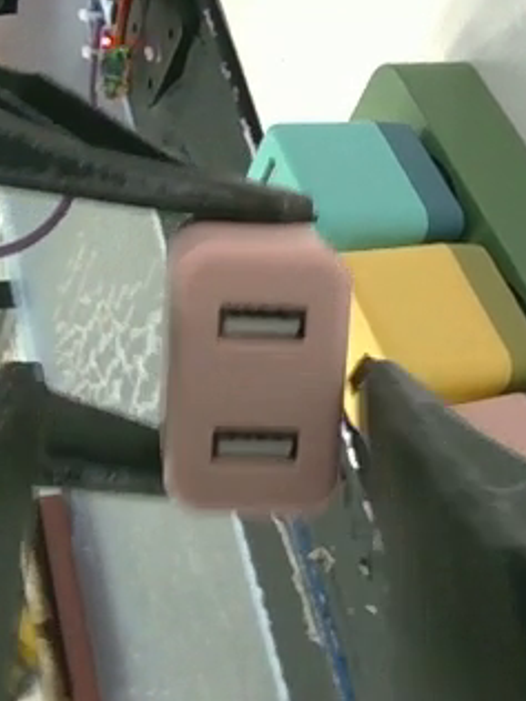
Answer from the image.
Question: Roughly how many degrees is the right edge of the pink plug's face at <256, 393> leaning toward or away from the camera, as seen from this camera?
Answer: away by 4°

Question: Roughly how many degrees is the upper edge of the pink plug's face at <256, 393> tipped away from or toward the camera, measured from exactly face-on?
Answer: toward by 17°

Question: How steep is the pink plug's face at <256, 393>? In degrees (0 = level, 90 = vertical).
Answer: 67°

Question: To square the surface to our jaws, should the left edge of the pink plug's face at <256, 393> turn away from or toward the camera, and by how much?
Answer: turn it away from the camera by 1°

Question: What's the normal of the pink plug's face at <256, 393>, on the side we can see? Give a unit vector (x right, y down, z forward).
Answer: (0.07, 0.25, -0.97)

